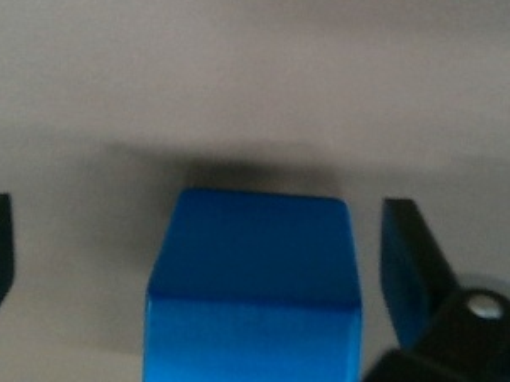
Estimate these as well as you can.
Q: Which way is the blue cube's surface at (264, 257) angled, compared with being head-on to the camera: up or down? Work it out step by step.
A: Normal (right, down, forward): (0.05, -0.88, -0.47)
Result: Up.
